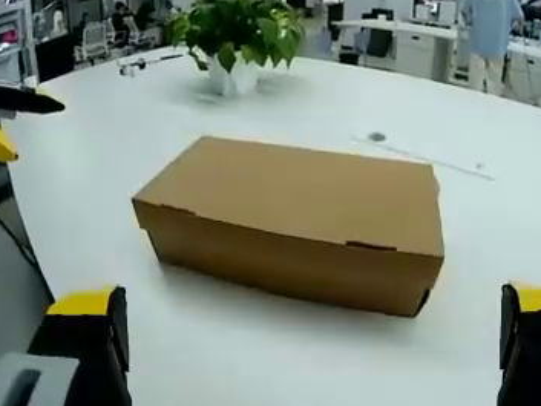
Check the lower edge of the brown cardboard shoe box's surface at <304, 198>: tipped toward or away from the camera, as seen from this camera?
toward

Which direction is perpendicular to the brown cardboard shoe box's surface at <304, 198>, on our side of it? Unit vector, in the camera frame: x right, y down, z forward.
[-0.06, -0.80, -0.59]

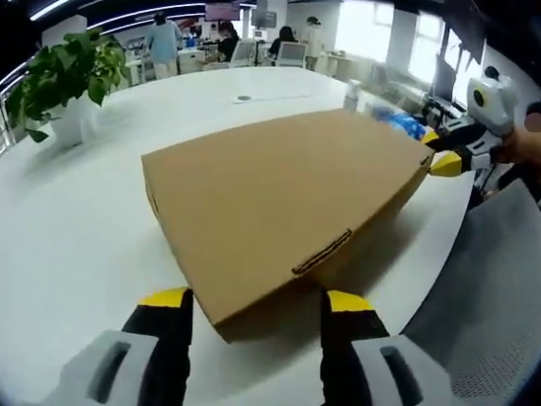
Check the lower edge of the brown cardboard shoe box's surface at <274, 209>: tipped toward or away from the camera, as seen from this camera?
toward

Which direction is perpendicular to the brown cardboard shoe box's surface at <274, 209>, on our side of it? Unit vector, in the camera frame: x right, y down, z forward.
[0.02, -0.72, -0.69]

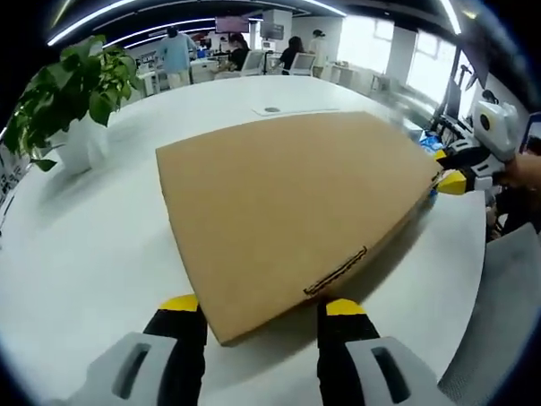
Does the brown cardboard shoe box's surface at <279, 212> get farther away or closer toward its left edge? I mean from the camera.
closer

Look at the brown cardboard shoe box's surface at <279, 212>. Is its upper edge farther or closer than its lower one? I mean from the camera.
farther

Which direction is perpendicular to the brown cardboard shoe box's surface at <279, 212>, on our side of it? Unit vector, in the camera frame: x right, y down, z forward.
[0.09, -0.65, -0.76]

